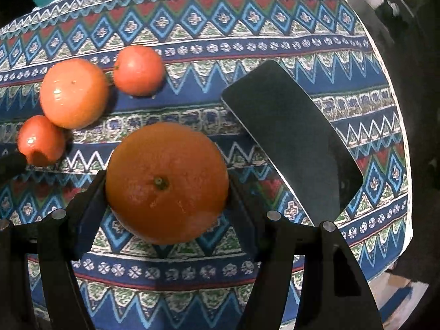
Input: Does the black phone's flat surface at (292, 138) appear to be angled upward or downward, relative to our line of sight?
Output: Up
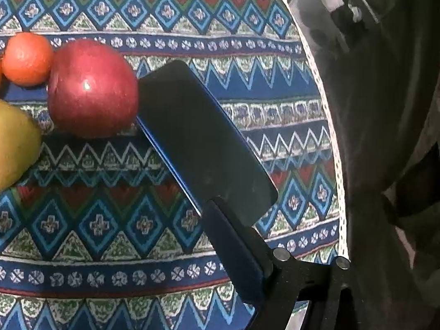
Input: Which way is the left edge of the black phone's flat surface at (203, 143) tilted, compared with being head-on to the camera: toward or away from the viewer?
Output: Toward
